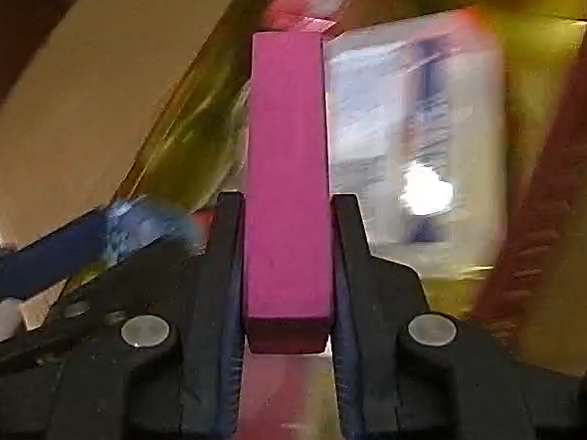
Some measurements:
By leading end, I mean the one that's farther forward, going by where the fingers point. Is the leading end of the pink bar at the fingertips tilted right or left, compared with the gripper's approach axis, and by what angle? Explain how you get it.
Ends: upper column 292, row 31; lower column 288, row 354
Axis, lower to upper (right, down, forward): (0.01, -0.89, 0.45)
Fingers: (-0.01, -0.51, 0.86)
Result: 1° right

